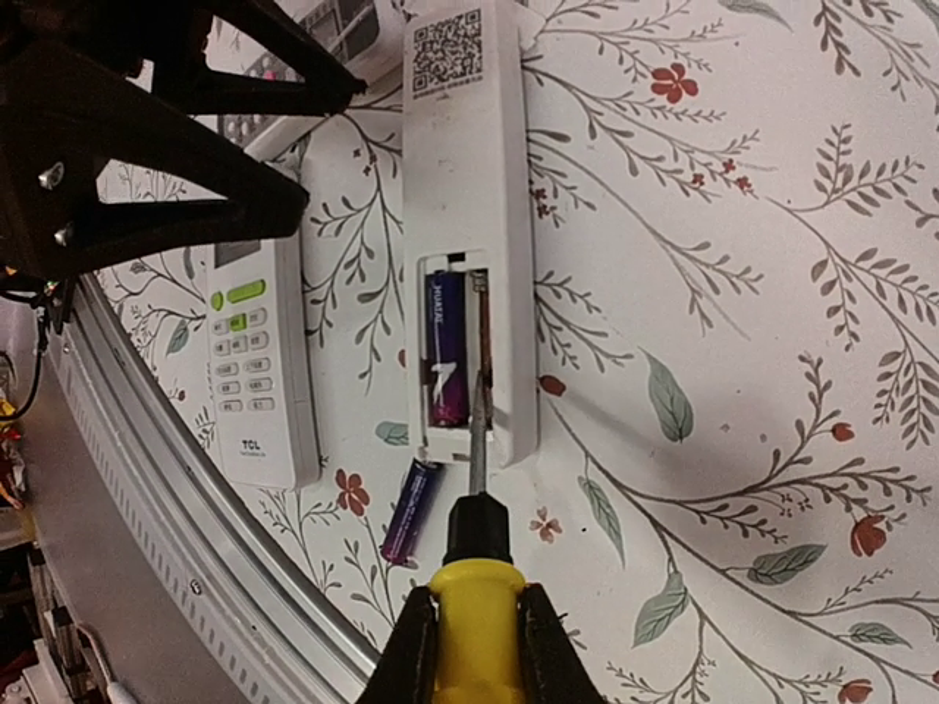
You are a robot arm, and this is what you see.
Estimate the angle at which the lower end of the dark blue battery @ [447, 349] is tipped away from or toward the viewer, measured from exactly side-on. 3 degrees away.
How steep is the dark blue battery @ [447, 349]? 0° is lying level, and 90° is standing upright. 3 degrees.
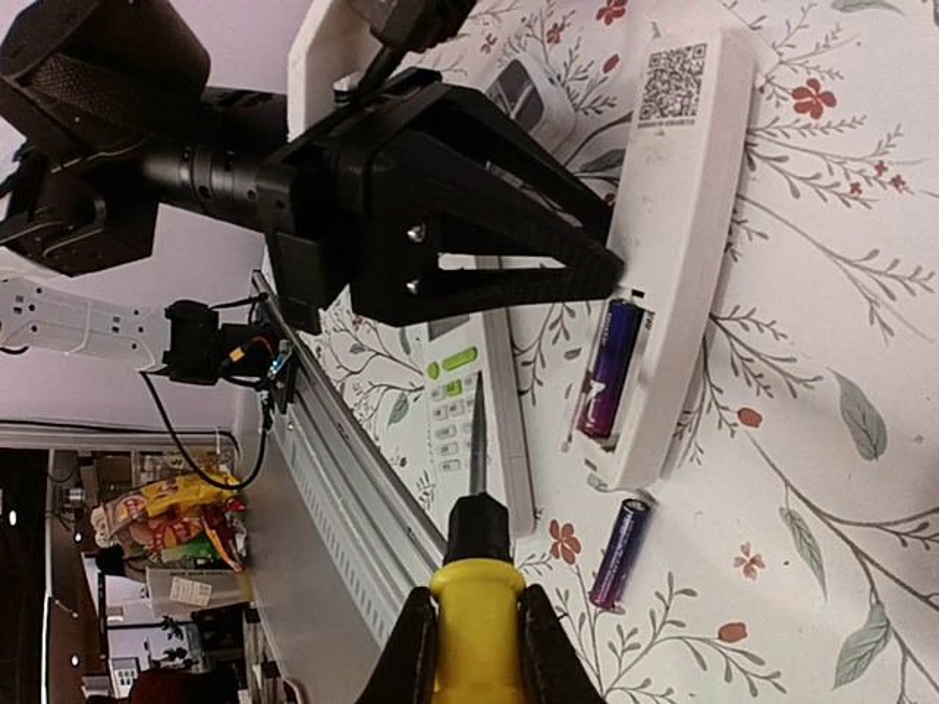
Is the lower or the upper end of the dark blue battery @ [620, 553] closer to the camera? Upper.
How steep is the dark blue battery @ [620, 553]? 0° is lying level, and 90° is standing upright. 1 degree.
